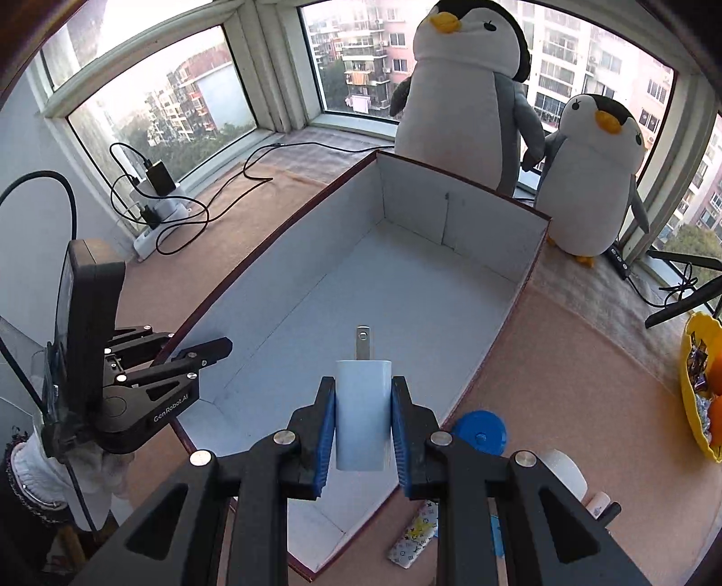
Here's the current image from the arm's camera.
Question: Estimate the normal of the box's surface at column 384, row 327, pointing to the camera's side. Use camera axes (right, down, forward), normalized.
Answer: x=-0.12, y=-0.53, z=-0.84

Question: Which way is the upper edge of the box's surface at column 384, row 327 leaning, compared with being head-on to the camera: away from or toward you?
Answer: away

